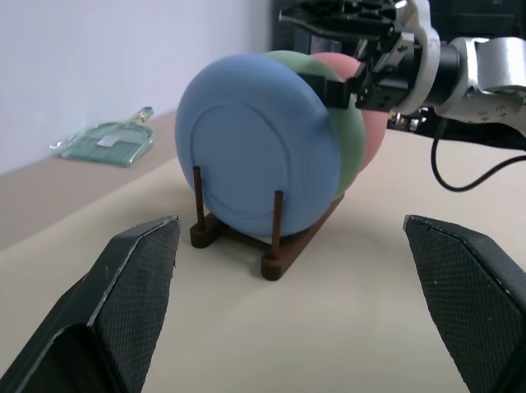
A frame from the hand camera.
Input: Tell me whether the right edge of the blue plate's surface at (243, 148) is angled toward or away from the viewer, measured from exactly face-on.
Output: Toward.
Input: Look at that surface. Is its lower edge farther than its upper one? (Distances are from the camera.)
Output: Yes.
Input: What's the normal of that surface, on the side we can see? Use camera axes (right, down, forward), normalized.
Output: [-0.51, 0.41, -0.75]
